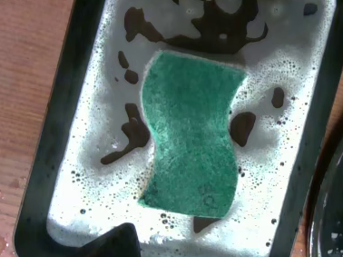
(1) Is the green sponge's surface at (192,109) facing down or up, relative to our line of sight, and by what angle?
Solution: 2 degrees down
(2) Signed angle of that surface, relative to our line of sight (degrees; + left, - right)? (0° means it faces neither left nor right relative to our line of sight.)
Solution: 0
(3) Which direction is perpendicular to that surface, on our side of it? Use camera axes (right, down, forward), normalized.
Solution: (-0.06, 0.10, -0.99)
